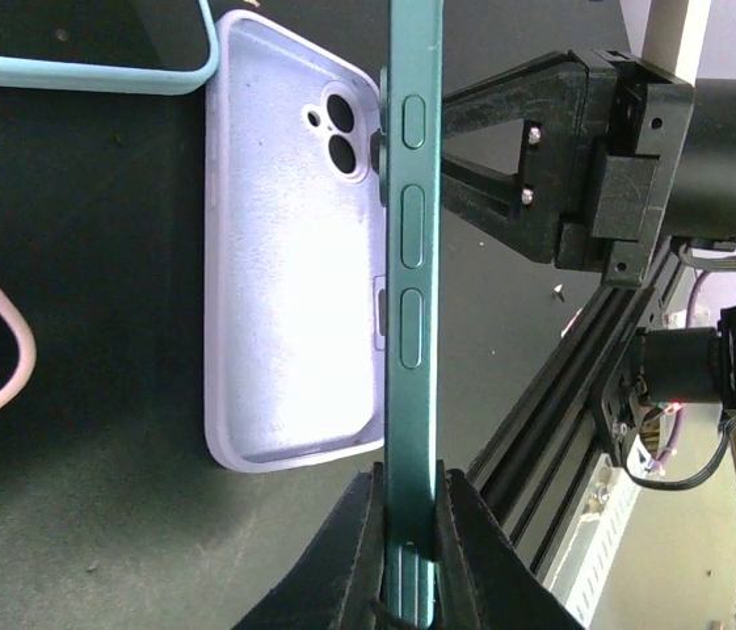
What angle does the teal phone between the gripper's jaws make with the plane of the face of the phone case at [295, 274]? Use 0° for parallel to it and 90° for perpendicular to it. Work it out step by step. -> Ends: upper [414, 0]; lower [408, 625]
Axis, lower to upper (right, down, forward): [0.00, -0.99, -0.11]
Other normal: [0.71, -0.09, -0.70]
Result: 9°
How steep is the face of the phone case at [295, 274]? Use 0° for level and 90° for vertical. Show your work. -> Normal (right, down, forward): [0.71, -0.09, -0.70]
Up: [0.70, -0.09, -0.71]
Result: 0°
